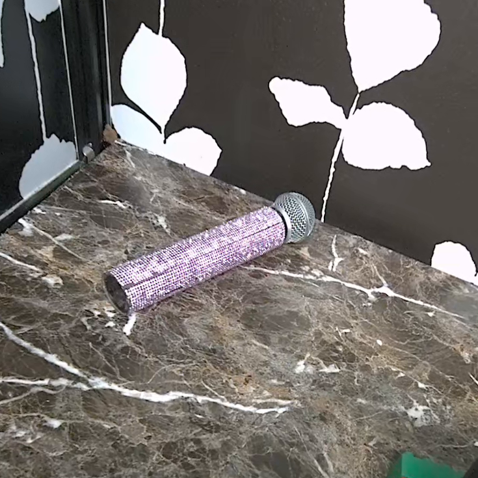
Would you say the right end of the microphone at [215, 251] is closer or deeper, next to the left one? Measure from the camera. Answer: deeper
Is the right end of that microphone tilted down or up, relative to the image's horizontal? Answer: up
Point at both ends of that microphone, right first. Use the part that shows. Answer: [313, 208] and [109, 297]
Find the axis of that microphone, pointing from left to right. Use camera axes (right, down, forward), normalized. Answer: [0.74, -0.32, 0.59]
